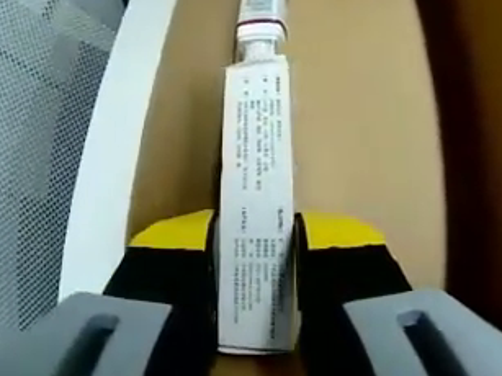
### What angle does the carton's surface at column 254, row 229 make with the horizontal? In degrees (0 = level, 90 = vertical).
3°

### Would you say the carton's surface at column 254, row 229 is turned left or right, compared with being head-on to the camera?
Left

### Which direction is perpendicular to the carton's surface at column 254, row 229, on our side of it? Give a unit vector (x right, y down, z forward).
(-0.18, -0.22, -0.96)

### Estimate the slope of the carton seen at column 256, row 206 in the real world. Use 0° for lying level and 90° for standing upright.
2°

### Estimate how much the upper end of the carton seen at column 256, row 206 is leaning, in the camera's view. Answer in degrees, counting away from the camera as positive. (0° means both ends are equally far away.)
11

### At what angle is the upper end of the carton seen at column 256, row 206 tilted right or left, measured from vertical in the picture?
2° right

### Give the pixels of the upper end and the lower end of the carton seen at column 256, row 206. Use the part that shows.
column 261, row 55 and column 250, row 354

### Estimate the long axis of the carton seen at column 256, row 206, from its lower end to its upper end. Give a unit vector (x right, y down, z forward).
(0.04, -0.98, 0.21)

